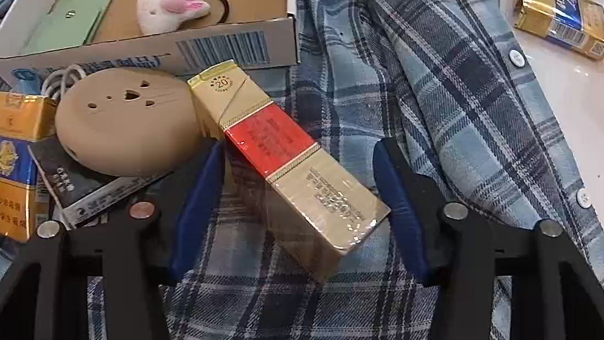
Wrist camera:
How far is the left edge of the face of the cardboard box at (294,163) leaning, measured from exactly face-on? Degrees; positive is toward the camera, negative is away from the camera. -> 0
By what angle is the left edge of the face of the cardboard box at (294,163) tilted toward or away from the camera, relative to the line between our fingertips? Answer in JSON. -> {"direction": "none", "degrees": 0}
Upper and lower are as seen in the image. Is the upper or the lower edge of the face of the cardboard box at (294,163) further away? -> the upper edge
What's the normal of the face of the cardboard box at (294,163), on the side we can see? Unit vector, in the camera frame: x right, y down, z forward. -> (0.01, -0.44, -0.90)
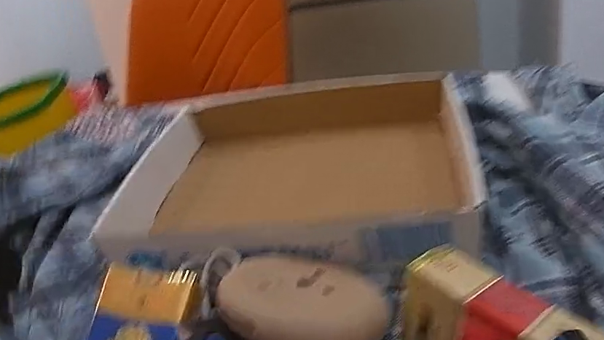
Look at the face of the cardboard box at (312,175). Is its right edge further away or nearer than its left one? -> nearer
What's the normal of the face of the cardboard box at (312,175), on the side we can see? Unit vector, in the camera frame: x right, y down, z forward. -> (-0.21, -0.83, -0.52)
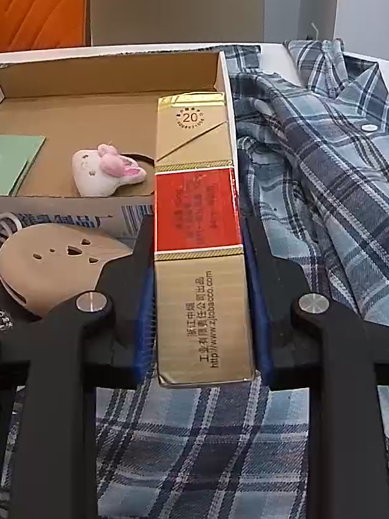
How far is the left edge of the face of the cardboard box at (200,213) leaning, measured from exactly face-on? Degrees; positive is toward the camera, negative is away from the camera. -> -4
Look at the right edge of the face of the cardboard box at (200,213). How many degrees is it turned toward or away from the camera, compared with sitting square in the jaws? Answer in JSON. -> {"direction": "toward", "degrees": 4}
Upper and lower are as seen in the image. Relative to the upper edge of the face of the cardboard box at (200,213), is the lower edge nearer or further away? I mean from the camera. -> nearer
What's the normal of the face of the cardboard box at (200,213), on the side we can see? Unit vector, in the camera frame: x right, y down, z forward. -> (-0.08, -0.32, -0.94)
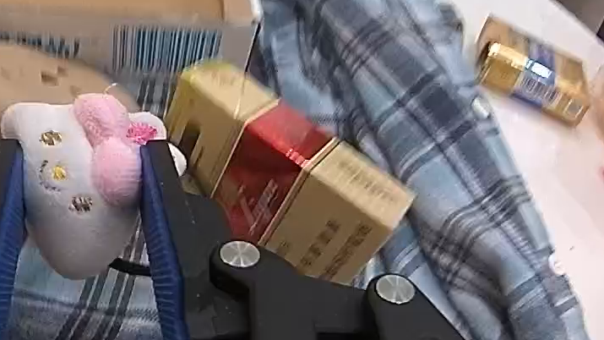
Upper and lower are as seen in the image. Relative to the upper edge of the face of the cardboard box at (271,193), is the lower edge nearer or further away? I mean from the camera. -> further away
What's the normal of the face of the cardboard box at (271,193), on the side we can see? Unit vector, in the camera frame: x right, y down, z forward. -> (-0.44, 0.37, -0.82)
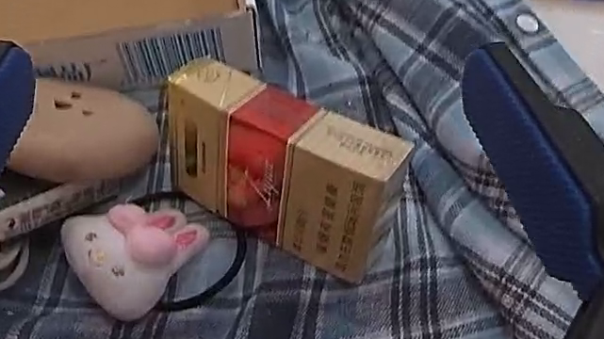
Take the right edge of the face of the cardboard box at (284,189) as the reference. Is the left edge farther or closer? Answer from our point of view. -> farther
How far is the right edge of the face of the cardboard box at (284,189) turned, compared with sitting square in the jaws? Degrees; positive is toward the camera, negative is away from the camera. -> 37
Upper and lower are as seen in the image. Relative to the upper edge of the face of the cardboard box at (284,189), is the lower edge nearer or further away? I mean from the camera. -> further away
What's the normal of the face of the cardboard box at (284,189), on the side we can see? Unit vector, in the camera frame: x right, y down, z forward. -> (-0.53, 0.55, -0.65)
